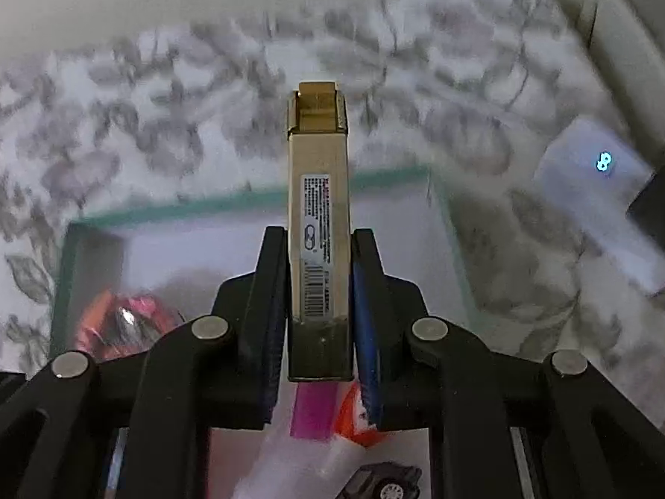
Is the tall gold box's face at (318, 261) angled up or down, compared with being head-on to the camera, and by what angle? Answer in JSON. {"direction": "up", "degrees": 6}
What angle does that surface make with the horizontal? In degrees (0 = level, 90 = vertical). 16°.
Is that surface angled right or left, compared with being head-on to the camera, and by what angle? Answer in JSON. {"direction": "left", "degrees": 2}
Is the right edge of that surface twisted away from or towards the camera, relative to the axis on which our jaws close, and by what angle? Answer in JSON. {"direction": "towards", "degrees": 3}
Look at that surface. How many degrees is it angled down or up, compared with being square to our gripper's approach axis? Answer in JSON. {"direction": "up", "degrees": 38}
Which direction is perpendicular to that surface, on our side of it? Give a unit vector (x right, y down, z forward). (-0.01, -0.12, -0.99)
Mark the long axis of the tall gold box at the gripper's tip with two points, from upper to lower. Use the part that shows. (323, 80) and (316, 383)
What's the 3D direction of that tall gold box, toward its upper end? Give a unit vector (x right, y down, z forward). (0.01, -0.99, 0.15)
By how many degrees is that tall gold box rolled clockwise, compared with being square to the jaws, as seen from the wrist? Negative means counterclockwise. 2
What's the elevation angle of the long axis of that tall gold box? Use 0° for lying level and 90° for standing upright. 13°.
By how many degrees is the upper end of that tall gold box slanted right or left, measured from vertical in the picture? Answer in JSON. {"direction": "right", "degrees": 1}
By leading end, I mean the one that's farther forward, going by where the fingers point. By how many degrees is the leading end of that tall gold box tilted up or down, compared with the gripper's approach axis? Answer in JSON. {"direction": "up", "degrees": 50}
